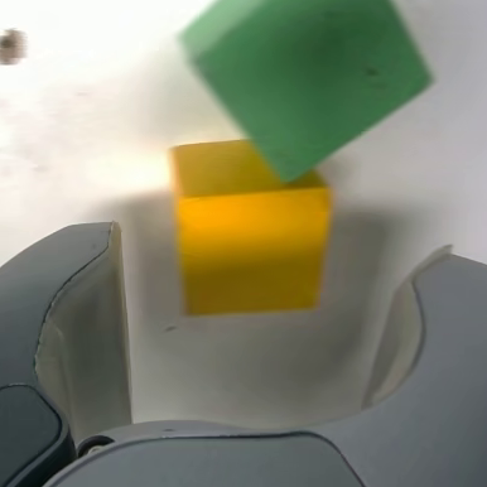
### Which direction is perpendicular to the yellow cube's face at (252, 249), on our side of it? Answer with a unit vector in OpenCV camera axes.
[0.17, 0.50, -0.85]

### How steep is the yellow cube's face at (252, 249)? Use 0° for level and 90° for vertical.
1°.

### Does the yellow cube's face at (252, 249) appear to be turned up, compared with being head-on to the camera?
No.

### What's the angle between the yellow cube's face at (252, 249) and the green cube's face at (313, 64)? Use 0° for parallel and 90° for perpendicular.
2°.

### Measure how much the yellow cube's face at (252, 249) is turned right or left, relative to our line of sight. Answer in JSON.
{"direction": "right", "degrees": 12}

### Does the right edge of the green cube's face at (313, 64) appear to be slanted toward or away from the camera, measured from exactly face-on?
Away.

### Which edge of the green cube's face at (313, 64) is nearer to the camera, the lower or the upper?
The upper edge.

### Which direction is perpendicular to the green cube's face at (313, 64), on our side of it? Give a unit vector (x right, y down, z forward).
[0.13, 0.49, -0.86]

